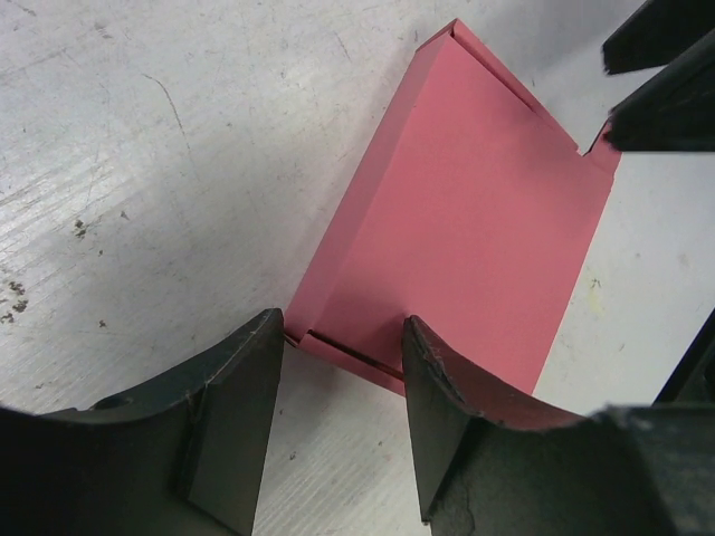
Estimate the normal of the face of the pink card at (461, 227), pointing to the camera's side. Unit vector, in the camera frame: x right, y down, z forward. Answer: [0.44, 0.04, -0.90]
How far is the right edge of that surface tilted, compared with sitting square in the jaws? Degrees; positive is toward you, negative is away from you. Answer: -26
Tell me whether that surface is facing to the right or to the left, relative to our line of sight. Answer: Right
